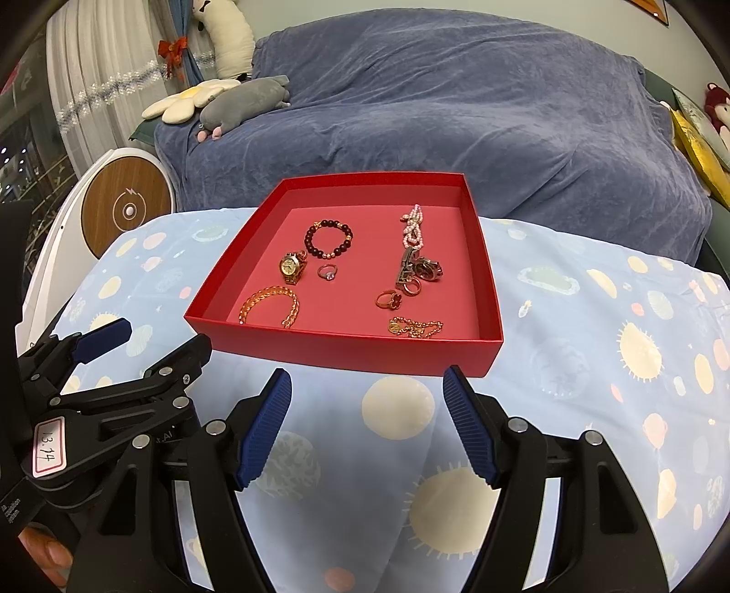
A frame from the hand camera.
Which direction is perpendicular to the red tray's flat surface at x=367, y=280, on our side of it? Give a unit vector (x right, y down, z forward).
[-0.11, -0.66, -0.75]
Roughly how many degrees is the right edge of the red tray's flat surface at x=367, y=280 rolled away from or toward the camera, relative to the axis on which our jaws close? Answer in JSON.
{"direction": "toward", "degrees": 6}
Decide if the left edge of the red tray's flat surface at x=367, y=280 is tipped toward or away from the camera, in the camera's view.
away
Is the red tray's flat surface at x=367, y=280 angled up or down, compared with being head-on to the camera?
up
